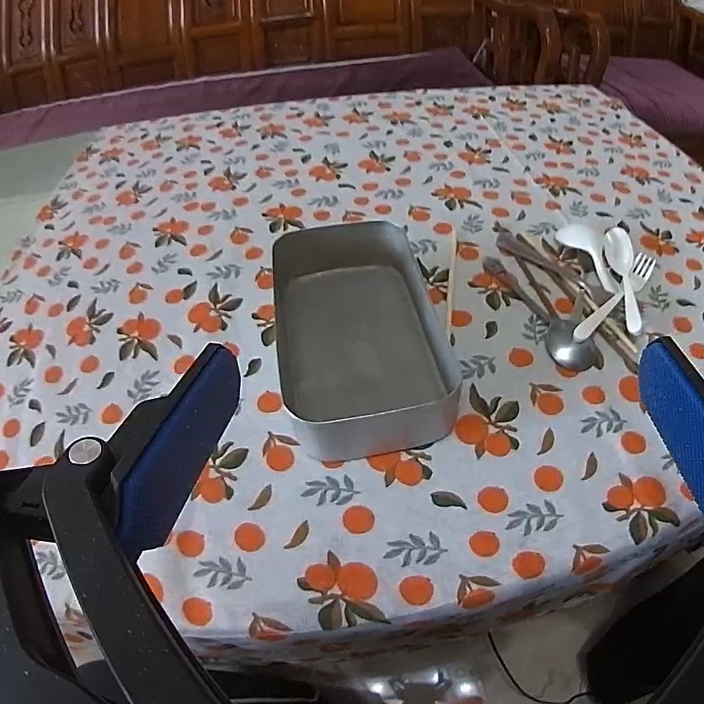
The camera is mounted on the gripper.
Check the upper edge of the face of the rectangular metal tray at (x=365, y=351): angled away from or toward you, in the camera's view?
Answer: Away
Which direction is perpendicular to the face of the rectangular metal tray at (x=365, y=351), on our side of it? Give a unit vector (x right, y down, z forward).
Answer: x=-0.07, y=-0.63, z=-0.77
